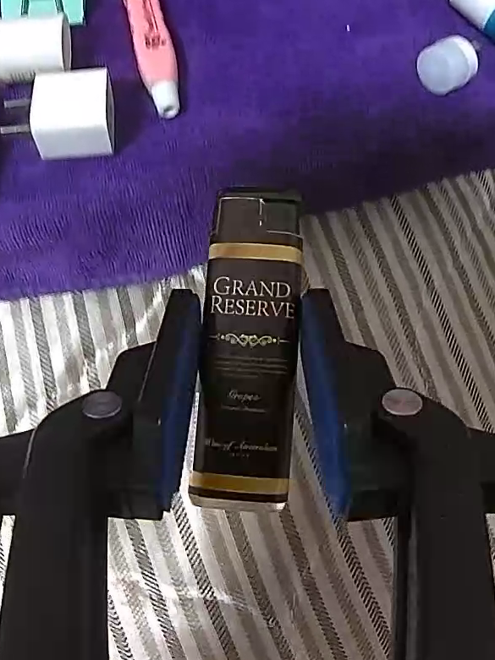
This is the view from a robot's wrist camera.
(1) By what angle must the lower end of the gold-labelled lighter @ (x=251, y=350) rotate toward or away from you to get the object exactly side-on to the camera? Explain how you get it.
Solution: Ends: lower (x=242, y=509); upper (x=260, y=190)
Axis, upper to lower (right, down, forward): [-0.06, 0.99, -0.12]
Result: turn it away from me by 5°
